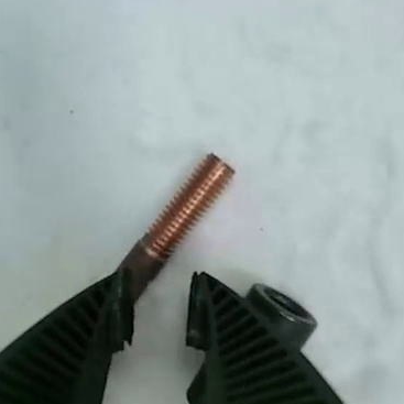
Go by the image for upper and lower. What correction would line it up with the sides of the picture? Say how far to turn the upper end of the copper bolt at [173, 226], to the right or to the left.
Turn it to the left by 39°
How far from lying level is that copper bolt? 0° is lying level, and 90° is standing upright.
2°
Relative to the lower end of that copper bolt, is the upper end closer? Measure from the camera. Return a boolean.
True
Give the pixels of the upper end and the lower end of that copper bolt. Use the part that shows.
[224, 162] and [122, 289]
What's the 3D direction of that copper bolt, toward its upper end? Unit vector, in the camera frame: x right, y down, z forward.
[0.61, -0.76, -0.23]
